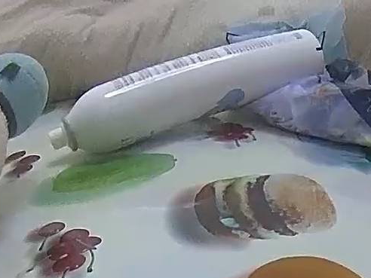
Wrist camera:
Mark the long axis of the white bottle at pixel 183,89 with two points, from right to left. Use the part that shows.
322,50 and 51,144
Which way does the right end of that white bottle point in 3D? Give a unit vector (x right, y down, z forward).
(0.91, -0.33, 0.24)
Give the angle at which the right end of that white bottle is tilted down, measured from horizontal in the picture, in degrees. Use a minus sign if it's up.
-19
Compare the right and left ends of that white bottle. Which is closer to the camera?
left
